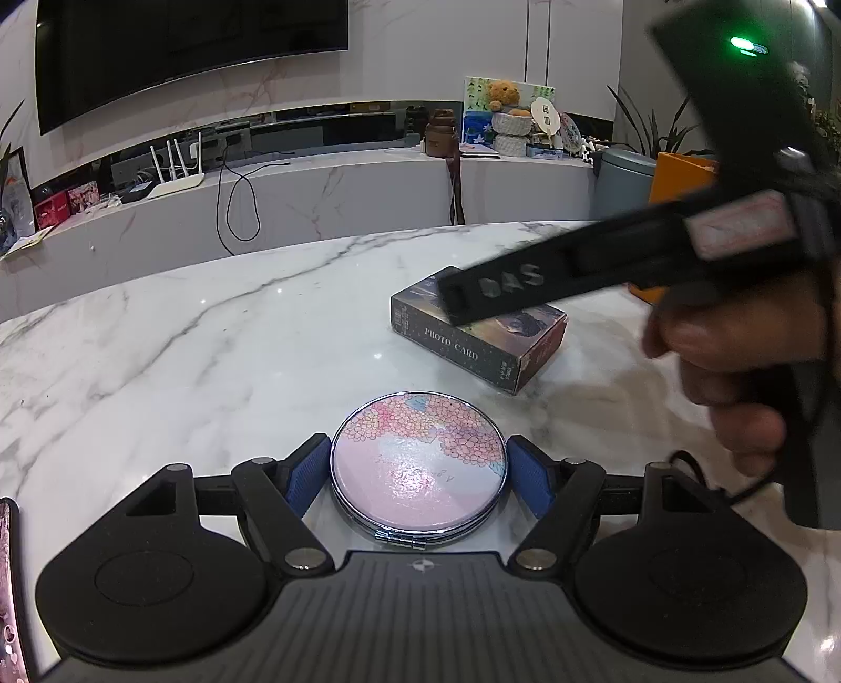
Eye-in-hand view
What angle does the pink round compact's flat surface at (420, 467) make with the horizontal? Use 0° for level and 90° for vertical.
5°
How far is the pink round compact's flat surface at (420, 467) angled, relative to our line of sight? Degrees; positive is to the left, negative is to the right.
2
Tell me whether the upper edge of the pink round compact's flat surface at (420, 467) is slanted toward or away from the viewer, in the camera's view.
Away from the viewer
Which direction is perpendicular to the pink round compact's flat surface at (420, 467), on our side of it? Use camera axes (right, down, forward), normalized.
(-0.03, -0.76, -0.65)
